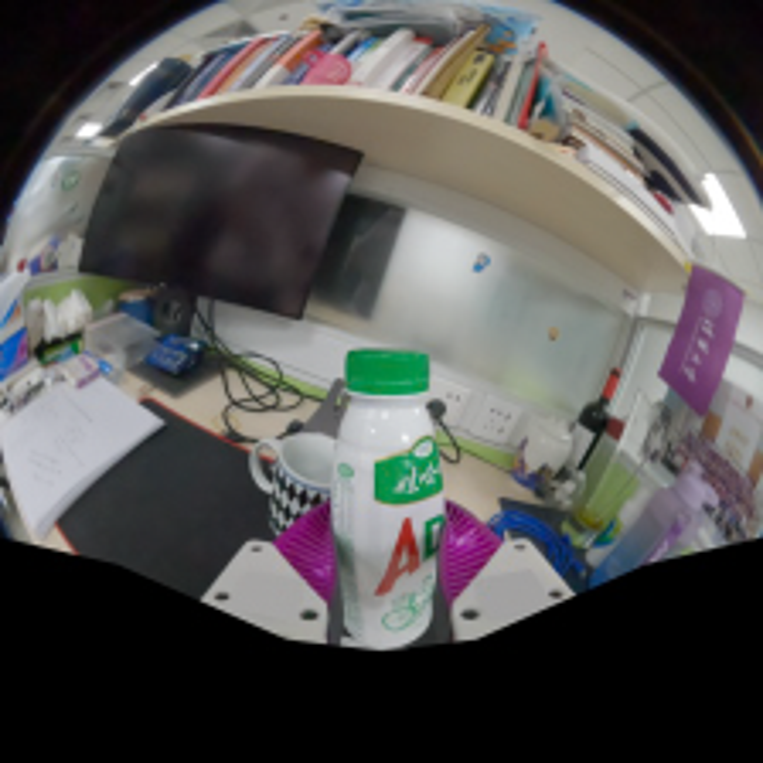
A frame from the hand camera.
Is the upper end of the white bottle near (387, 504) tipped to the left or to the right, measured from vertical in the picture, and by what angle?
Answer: 0 degrees
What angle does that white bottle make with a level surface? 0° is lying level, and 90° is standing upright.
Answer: 65 degrees
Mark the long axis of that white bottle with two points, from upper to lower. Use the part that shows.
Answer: (387, 352) and (387, 648)
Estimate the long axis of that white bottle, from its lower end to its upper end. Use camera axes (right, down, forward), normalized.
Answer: [0.00, -1.00, -0.03]
